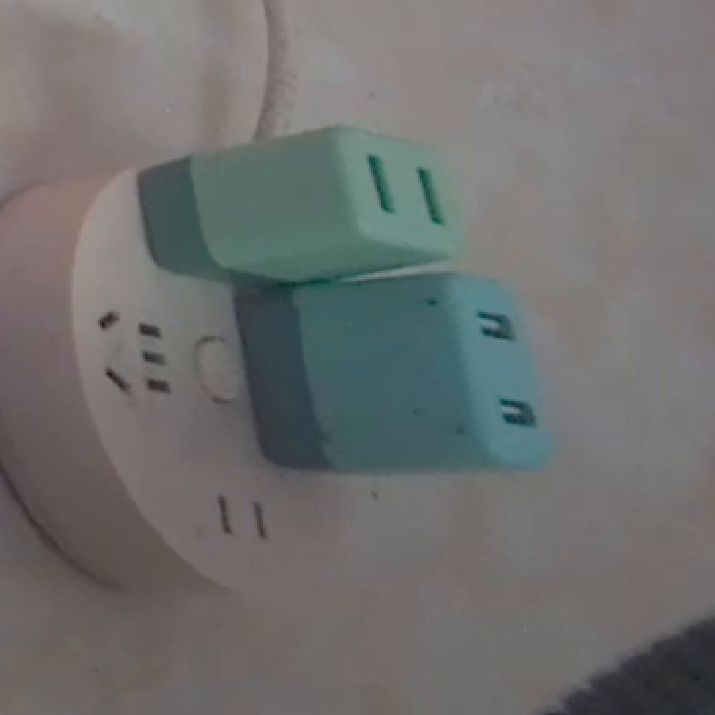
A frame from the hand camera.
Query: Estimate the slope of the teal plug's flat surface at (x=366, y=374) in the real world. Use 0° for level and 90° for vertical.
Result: 89 degrees
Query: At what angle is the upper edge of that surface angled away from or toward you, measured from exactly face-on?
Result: away from me by 1 degree
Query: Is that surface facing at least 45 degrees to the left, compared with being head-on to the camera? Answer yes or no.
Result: no
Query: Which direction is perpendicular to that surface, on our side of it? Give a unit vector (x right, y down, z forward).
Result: [-0.48, -0.03, -0.87]
